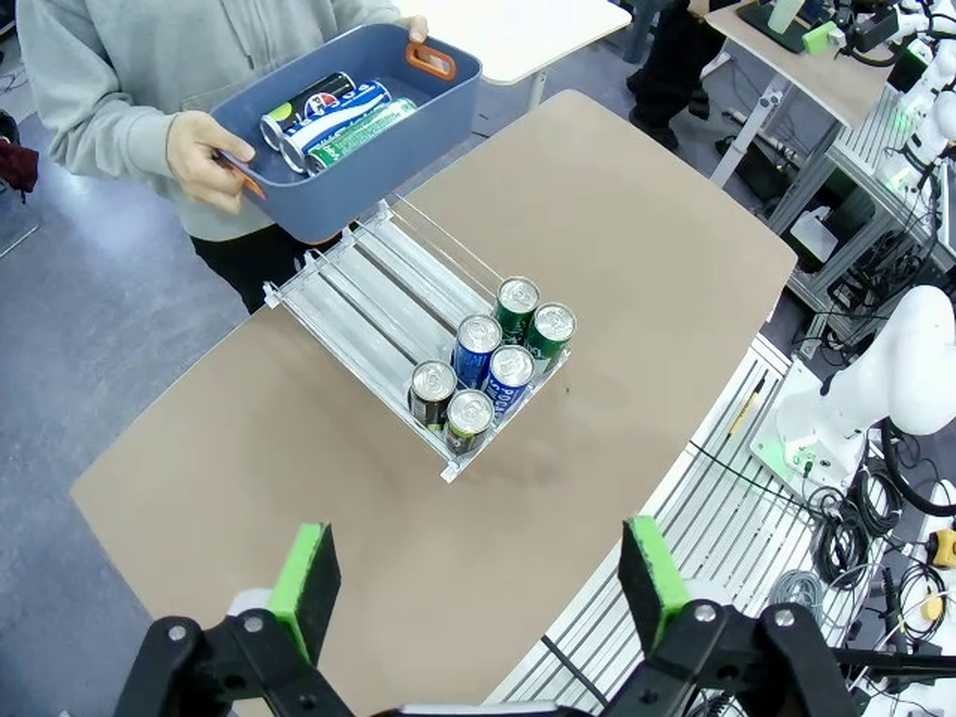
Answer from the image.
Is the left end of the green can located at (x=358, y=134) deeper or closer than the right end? Closer
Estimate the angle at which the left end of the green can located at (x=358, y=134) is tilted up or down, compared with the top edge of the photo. Down by 33°
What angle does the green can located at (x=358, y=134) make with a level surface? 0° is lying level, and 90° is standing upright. 1°
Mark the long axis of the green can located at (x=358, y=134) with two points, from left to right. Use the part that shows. (x=306, y=169) and (x=412, y=100)
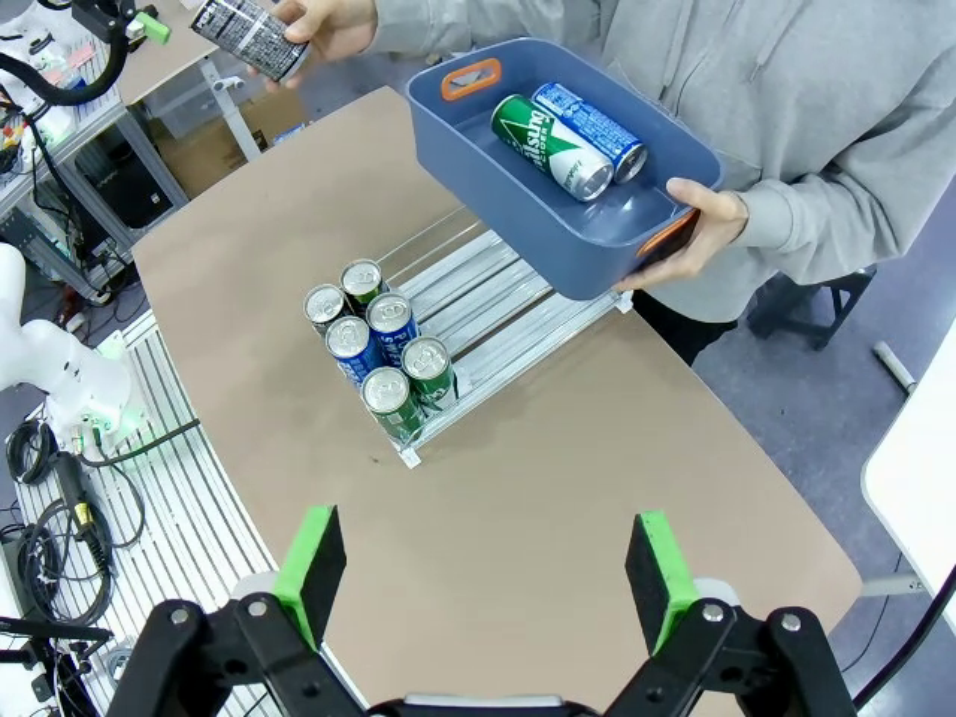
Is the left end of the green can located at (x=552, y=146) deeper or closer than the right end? Deeper
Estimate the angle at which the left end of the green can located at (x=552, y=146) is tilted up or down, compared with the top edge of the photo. Up by 37°
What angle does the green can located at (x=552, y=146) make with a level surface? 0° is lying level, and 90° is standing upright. 0°
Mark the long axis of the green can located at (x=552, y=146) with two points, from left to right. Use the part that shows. (x=496, y=106) and (x=606, y=188)
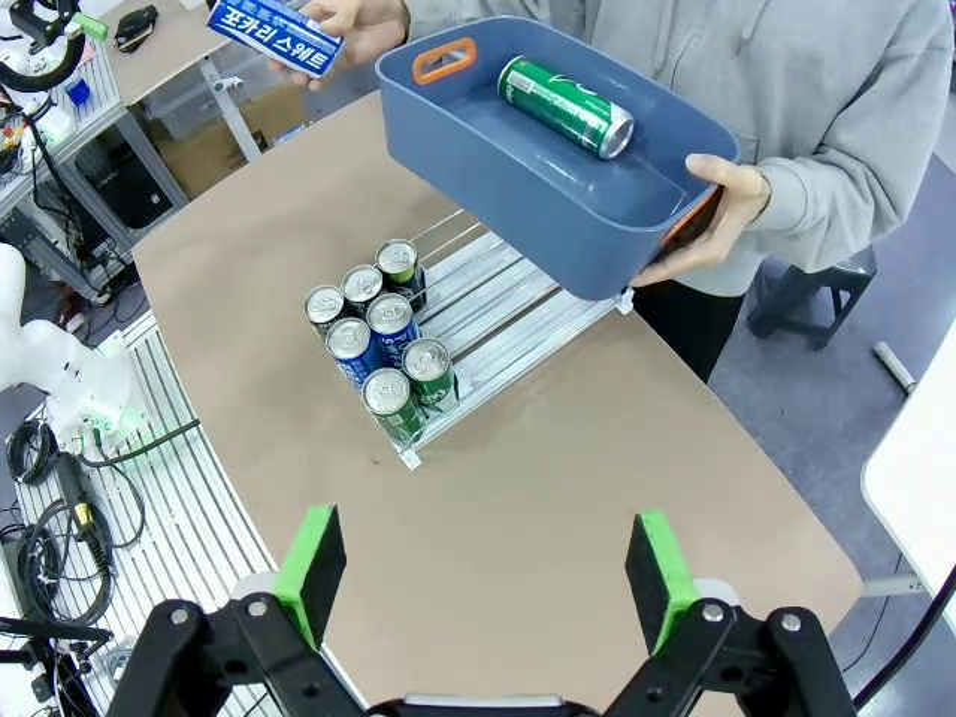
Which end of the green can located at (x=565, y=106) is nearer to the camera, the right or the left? Right
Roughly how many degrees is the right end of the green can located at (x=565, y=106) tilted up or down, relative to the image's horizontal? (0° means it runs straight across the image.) Down by 28°
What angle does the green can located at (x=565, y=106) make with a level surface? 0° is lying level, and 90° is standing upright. 1°
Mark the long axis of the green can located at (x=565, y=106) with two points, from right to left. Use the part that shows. (x=628, y=141) and (x=501, y=73)
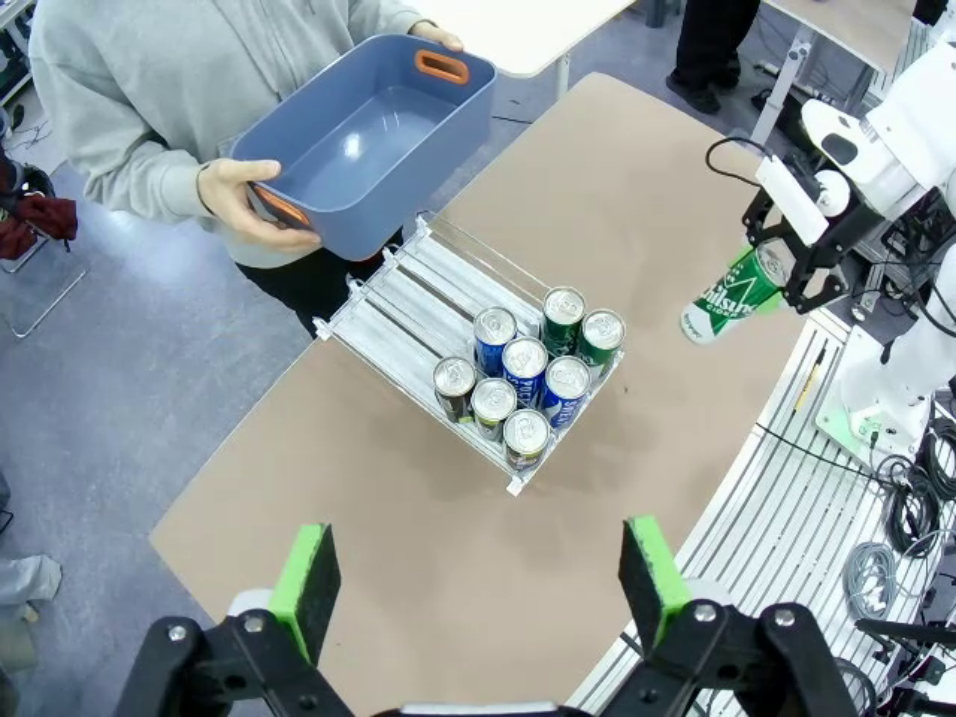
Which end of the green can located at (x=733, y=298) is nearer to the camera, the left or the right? Right
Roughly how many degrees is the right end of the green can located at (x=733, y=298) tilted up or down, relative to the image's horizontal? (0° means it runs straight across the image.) Up by 39°
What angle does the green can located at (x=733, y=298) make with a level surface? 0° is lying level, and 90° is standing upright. 64°
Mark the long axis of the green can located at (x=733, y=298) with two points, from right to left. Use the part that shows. (x=780, y=259) and (x=686, y=335)
